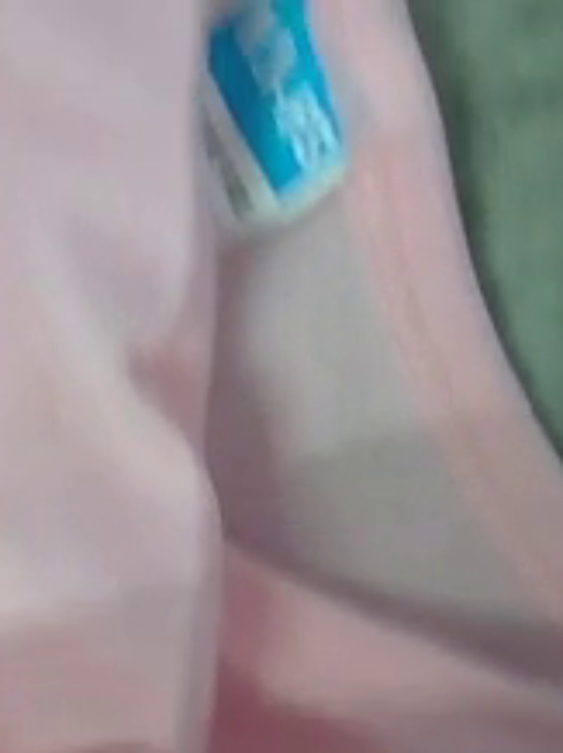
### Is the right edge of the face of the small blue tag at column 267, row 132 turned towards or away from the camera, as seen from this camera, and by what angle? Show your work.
Normal (right, down, forward): [-0.13, 0.20, -0.97]
Result: towards by 8 degrees

